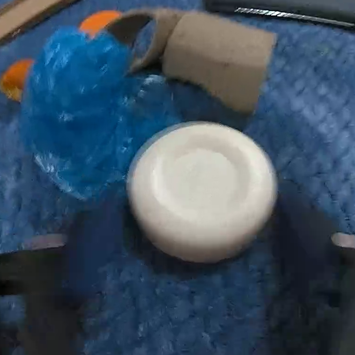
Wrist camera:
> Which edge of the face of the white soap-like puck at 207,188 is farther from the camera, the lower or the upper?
The upper edge
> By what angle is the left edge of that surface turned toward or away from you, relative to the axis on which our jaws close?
Away from me by 2°
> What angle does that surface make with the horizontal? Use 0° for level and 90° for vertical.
2°
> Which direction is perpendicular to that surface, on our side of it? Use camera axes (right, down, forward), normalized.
x=-0.09, y=-0.47, z=-0.88
